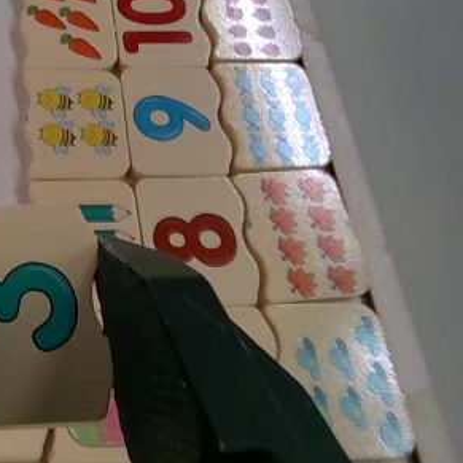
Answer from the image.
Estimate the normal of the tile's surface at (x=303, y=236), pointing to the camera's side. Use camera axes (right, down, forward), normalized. [0.40, -0.38, -0.84]
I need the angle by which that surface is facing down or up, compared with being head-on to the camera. 25 degrees up
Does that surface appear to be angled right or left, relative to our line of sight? right
